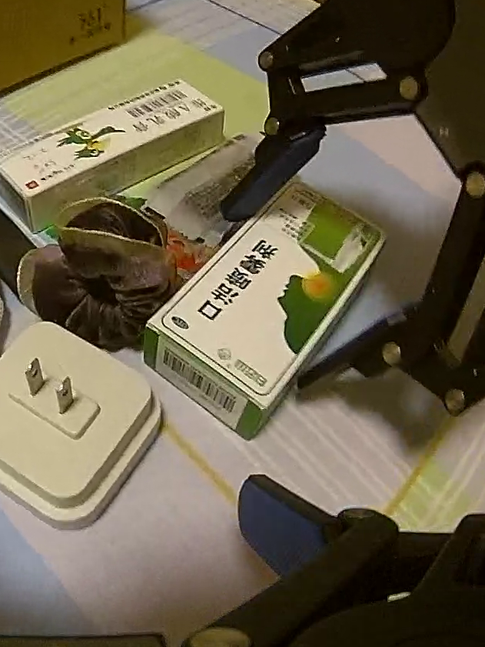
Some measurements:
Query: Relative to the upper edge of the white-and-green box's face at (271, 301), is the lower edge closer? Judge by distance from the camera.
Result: yes
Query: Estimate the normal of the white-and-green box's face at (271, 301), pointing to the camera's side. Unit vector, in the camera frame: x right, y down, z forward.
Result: x=0.21, y=-0.54, z=-0.82
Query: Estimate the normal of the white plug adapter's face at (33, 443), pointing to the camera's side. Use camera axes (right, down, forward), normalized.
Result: x=0.22, y=-0.53, z=-0.82
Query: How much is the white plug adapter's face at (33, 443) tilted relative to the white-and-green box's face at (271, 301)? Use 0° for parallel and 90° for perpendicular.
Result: 1°
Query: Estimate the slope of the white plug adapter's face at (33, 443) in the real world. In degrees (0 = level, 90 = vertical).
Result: 1°
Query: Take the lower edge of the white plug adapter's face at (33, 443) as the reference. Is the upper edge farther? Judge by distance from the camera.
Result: yes
